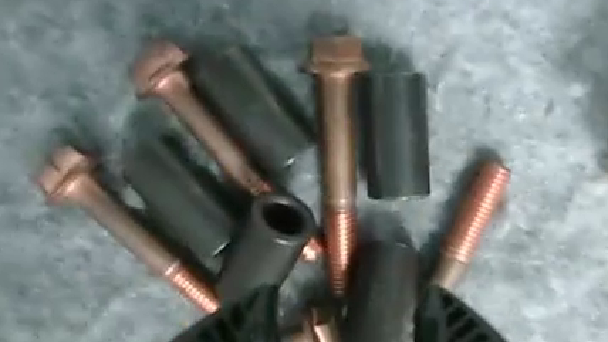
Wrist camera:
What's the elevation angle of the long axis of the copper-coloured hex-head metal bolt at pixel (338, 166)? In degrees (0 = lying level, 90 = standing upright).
6 degrees
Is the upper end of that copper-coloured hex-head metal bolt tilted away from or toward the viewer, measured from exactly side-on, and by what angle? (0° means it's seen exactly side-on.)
toward by 10 degrees
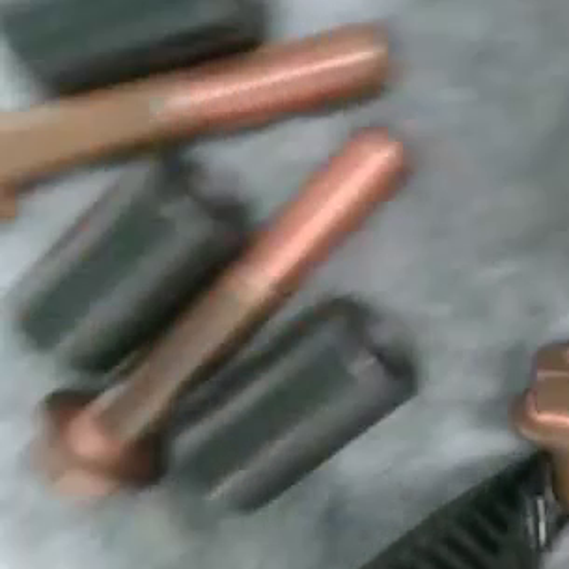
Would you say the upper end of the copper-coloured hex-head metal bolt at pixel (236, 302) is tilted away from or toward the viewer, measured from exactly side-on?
toward
